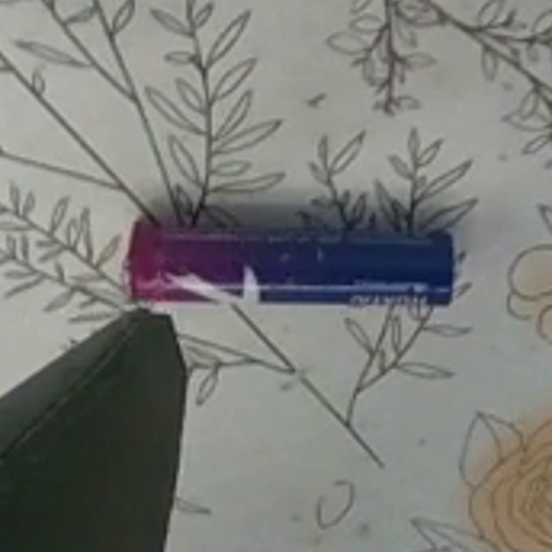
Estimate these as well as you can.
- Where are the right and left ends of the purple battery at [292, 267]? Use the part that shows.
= [454, 269] and [126, 264]
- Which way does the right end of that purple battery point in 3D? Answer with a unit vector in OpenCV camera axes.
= [1.00, 0.02, 0.00]
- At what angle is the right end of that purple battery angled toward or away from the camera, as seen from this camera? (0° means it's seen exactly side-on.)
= 0°
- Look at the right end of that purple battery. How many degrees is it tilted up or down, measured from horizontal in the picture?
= 1° down
